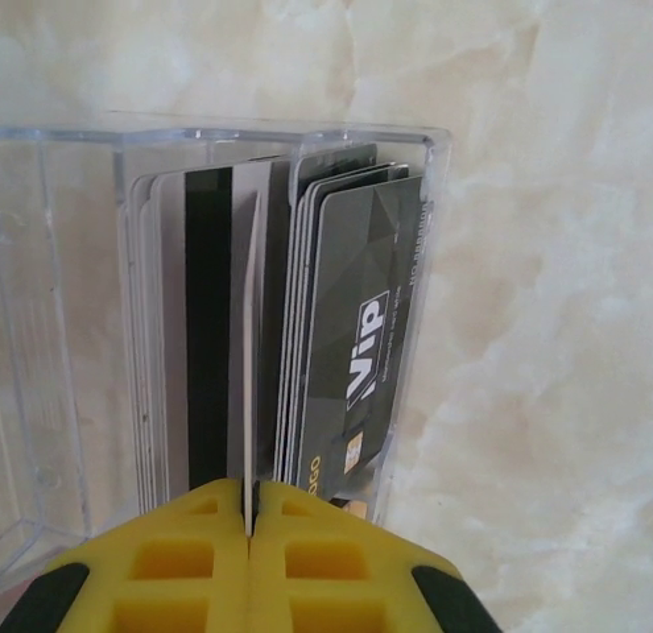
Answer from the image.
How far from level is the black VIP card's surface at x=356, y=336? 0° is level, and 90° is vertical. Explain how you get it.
Normal (right, down, forward): [0.84, 0.27, -0.47]
Up: [-0.15, 0.37, -0.92]
Result: 66°
